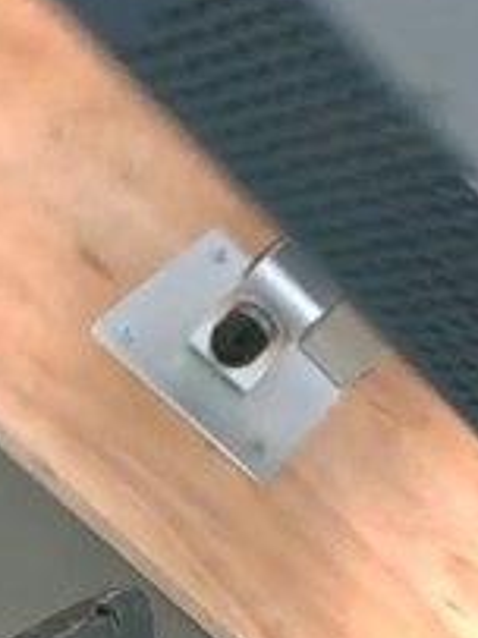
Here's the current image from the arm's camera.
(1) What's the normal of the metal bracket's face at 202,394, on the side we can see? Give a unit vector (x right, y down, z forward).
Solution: (0.43, -0.54, -0.72)
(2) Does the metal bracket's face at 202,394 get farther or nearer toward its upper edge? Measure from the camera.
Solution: Farther
